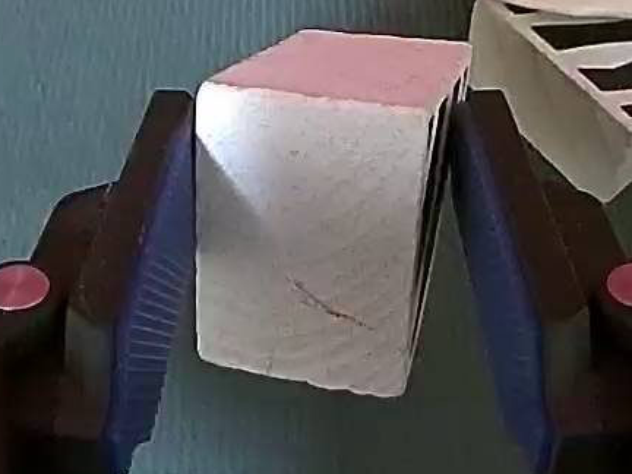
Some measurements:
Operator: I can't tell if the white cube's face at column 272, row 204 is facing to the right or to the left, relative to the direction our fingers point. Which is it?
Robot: Left.
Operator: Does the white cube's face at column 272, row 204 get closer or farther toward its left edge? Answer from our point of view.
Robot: Farther.
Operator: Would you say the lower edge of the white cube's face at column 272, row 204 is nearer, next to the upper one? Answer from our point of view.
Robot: Nope.
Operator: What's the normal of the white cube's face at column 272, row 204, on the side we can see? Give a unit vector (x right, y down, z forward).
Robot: [-0.34, 0.44, -0.83]
